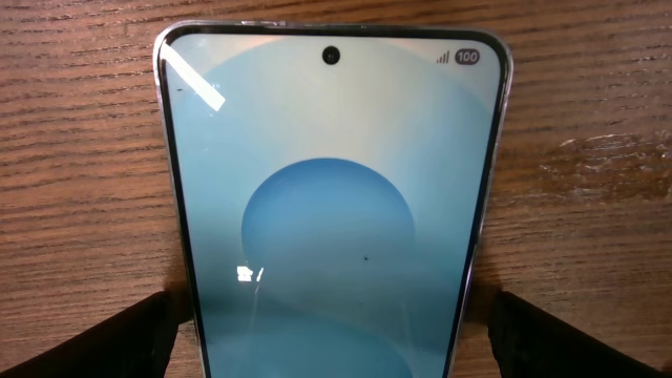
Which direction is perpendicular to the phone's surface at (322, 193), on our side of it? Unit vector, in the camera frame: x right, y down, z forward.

(0.00, 0.34, -0.94)

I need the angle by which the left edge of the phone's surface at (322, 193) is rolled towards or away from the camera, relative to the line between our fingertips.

0 degrees

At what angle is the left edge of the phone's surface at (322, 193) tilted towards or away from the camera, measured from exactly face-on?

Away by 2 degrees

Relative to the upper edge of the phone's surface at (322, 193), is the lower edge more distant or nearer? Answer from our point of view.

More distant

